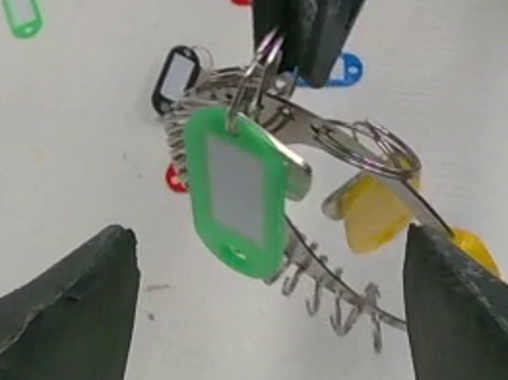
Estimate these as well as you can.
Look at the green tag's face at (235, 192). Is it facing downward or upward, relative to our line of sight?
downward
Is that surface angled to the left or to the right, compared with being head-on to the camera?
to the left
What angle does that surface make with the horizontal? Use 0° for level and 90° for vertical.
65 deg
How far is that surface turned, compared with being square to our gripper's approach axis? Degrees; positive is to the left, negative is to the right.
29
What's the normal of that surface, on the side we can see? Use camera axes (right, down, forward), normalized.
[-0.51, 0.59, -0.62]
